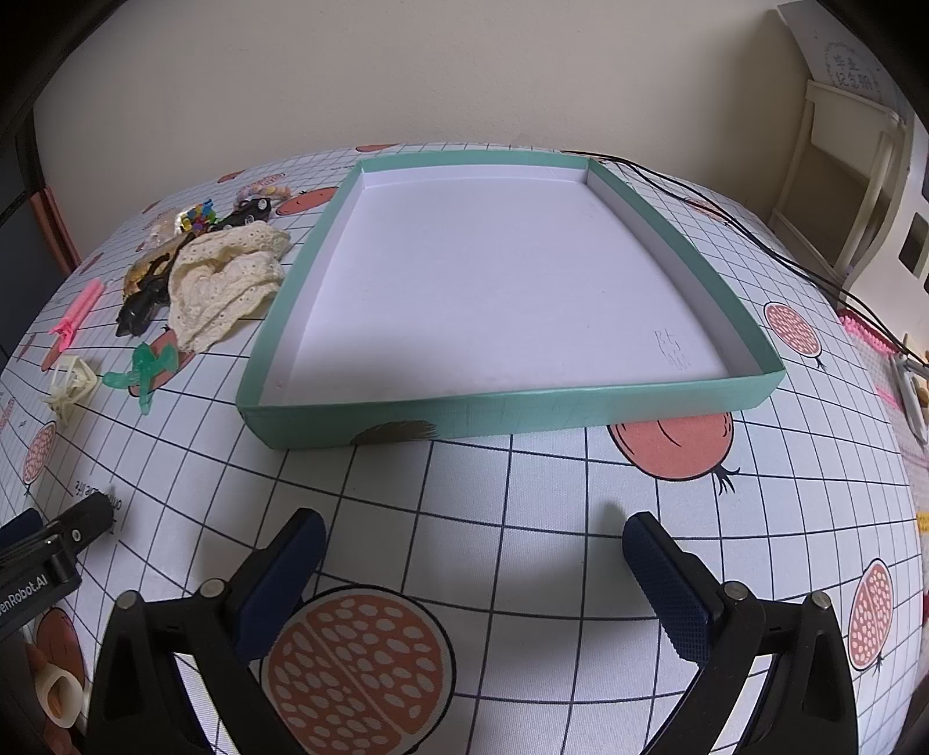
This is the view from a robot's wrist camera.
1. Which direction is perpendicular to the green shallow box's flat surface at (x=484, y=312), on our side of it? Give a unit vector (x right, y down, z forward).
[-0.01, -0.64, -0.77]
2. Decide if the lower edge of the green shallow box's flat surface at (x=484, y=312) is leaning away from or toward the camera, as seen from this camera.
Toward.
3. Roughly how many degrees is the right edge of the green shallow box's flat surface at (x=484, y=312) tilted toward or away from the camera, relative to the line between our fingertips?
0°.
